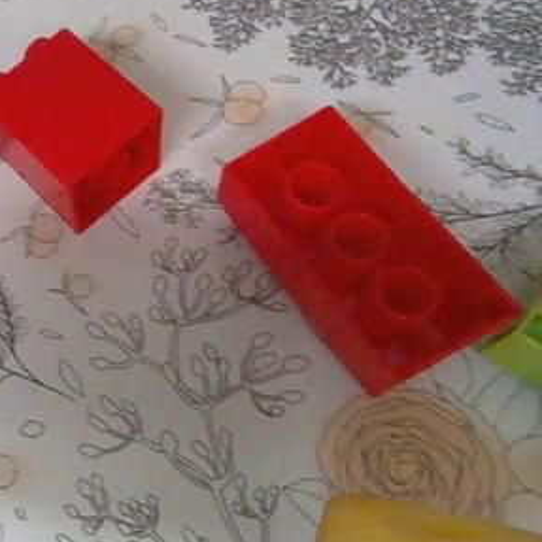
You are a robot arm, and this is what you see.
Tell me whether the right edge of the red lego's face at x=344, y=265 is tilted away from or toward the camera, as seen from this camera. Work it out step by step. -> Normal (right, down, forward): (0.19, -0.36, -0.91)
Result: Away
